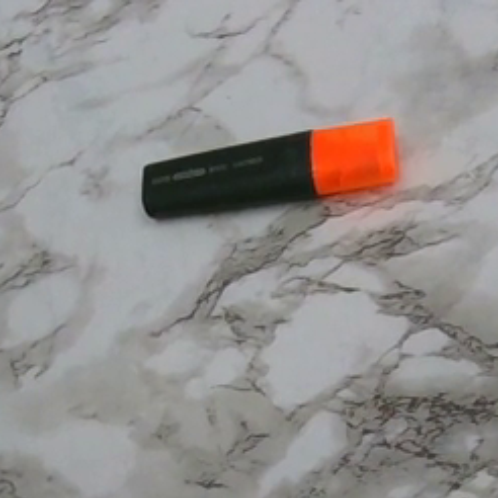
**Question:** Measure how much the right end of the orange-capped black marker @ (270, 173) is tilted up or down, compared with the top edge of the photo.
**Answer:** up by 10 degrees

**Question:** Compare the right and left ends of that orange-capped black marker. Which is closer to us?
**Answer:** right

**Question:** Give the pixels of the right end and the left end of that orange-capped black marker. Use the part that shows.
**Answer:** (397, 152) and (140, 196)

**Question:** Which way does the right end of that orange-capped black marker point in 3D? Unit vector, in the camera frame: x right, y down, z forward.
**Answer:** x=0.94, y=-0.16, z=-0.31

